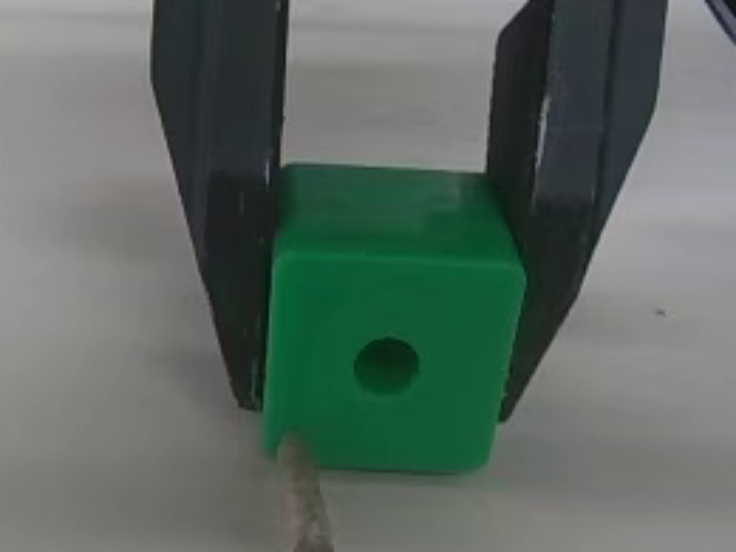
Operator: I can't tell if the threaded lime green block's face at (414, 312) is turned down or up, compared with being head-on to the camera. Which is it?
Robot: down
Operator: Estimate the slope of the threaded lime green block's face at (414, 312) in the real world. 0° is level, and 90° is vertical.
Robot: 86°
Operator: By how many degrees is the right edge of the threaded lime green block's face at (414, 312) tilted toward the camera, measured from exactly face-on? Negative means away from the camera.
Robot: -3
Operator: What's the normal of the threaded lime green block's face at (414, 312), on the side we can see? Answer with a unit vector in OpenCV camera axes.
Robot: x=0.02, y=0.41, z=-0.91
